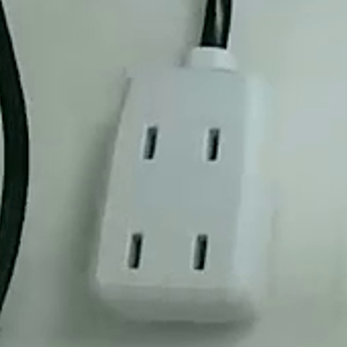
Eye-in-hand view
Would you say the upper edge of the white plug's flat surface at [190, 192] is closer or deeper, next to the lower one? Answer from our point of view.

deeper

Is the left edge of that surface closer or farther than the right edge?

farther

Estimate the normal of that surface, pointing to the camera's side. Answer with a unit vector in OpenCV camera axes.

(-0.28, -0.35, -0.89)

